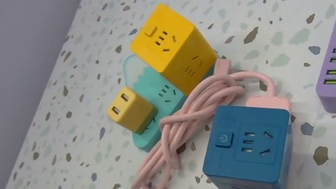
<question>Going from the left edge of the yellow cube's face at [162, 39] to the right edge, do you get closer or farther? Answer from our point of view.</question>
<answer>Closer</answer>
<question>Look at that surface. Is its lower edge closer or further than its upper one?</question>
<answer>Closer</answer>
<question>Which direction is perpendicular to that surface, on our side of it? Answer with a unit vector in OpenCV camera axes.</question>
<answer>(-0.51, -0.36, -0.78)</answer>
